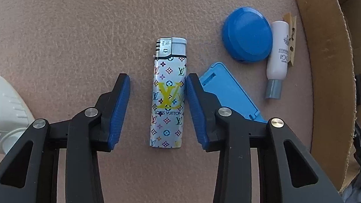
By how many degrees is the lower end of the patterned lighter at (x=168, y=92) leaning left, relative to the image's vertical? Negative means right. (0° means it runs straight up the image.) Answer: 4
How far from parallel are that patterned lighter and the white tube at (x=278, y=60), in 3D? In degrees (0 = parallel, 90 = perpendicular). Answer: 12 degrees.
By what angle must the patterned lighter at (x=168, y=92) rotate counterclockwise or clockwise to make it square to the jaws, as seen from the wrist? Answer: Turn it counterclockwise by 4 degrees.
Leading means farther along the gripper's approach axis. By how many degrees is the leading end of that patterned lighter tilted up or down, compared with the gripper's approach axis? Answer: Up by 61 degrees.
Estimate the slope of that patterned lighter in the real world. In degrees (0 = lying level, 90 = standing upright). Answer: 5 degrees.
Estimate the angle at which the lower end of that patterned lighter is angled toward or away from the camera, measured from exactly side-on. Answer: Away by 6 degrees.
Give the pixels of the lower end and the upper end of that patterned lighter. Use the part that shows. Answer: (x=164, y=148) and (x=172, y=37)
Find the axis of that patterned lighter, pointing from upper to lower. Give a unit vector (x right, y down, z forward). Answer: (-0.06, 0.99, 0.14)
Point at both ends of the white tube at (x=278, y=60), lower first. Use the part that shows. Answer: (x=270, y=98) and (x=281, y=20)
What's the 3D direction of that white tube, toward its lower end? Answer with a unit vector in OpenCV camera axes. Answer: (-0.27, 0.96, 0.12)
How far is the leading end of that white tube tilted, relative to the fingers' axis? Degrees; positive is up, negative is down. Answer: 62
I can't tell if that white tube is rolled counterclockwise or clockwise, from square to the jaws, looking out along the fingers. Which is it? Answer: Clockwise.
